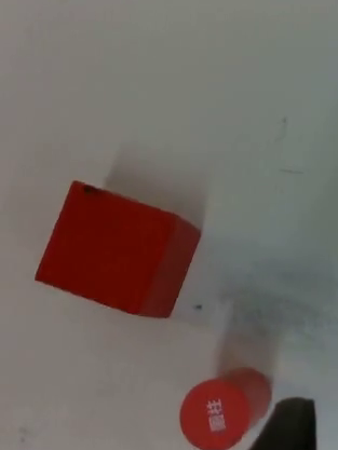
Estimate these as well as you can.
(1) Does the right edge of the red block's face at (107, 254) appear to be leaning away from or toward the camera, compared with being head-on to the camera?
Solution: Toward
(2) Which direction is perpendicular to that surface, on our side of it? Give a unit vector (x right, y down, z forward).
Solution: [-0.29, -0.19, -0.94]
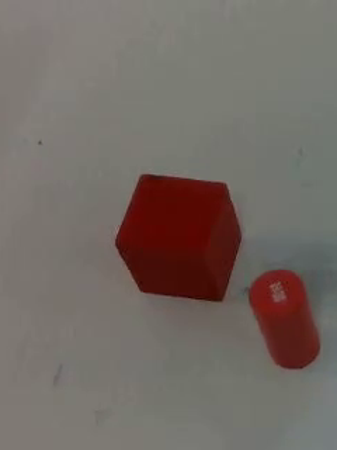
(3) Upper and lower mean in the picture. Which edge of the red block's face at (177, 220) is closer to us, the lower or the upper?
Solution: The lower edge
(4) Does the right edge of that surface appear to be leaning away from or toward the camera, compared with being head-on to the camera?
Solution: Toward
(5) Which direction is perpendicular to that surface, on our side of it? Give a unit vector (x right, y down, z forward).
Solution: [-0.24, -0.58, -0.78]
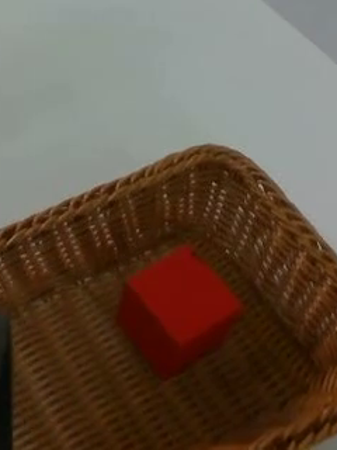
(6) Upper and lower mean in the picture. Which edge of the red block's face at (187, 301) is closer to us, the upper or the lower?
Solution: The lower edge
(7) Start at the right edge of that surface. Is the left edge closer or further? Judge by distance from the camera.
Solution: Closer
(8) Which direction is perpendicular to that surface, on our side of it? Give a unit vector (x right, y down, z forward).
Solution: [0.17, -0.54, -0.82]
